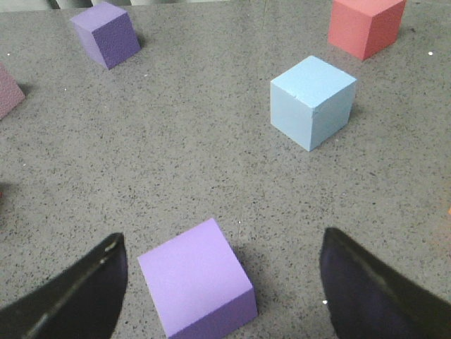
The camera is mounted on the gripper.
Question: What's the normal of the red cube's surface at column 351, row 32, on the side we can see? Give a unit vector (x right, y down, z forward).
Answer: x=-0.81, y=0.52, z=-0.26

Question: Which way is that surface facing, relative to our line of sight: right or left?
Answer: Left

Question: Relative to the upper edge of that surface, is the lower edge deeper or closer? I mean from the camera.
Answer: Deeper

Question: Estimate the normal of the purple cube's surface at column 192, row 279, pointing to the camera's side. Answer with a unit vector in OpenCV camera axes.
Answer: x=-0.11, y=-0.60, z=-0.79

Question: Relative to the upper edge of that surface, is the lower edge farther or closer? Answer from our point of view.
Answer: Closer

